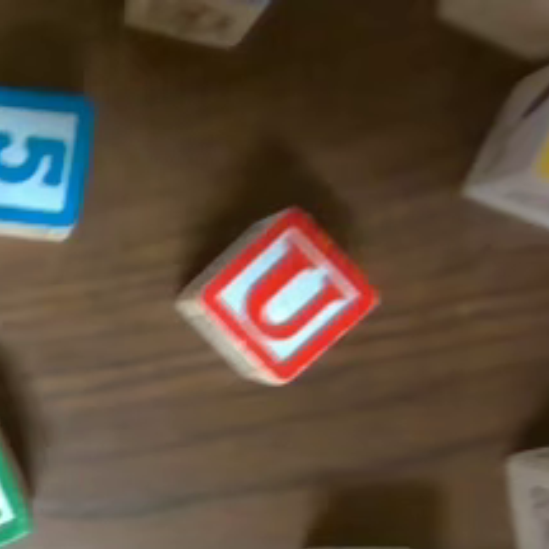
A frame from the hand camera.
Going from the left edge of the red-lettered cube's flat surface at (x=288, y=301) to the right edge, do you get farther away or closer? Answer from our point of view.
farther away
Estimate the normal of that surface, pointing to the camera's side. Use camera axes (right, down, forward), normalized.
(0.25, -0.05, -0.97)
